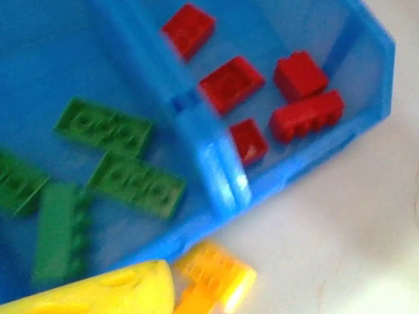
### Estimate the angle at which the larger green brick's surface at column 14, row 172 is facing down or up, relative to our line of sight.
11° up

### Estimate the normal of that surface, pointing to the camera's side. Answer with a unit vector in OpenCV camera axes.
x=-0.02, y=-0.21, z=-0.98

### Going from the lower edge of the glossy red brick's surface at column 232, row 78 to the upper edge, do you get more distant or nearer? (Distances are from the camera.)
More distant

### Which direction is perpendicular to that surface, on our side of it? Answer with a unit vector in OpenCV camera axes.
x=0.05, y=-0.21, z=-0.98

